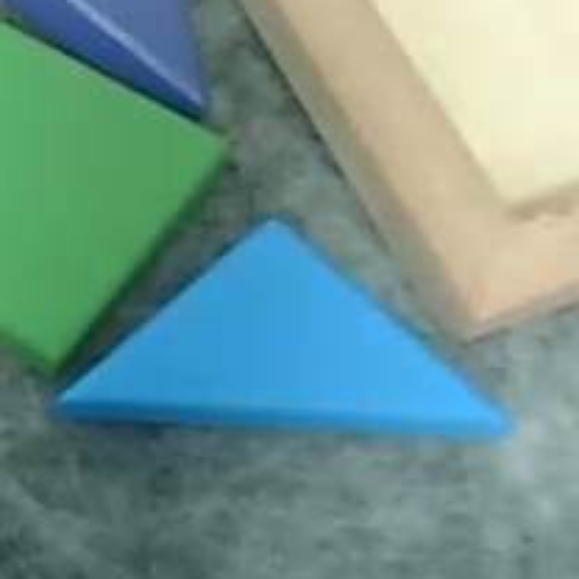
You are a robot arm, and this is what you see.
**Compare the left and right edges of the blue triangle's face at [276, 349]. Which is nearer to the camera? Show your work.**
Normal (right, down, forward): (0.26, -0.30, -0.92)
Result: Left.

